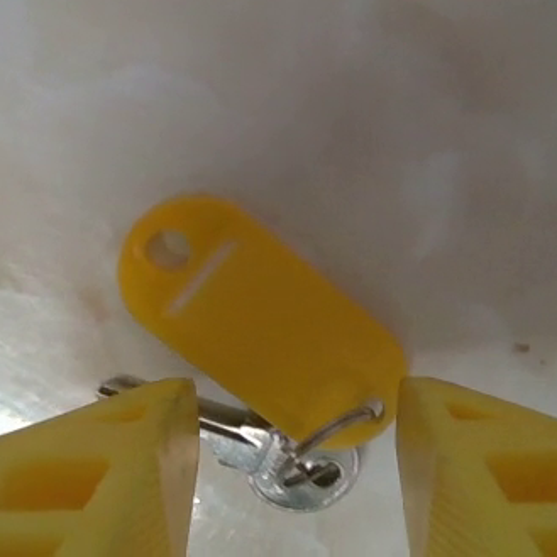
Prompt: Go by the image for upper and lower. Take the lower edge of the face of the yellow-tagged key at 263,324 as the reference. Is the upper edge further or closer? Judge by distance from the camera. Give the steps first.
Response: Normal (right, down, forward): (0.09, 0.34, -0.94)
Result: Closer

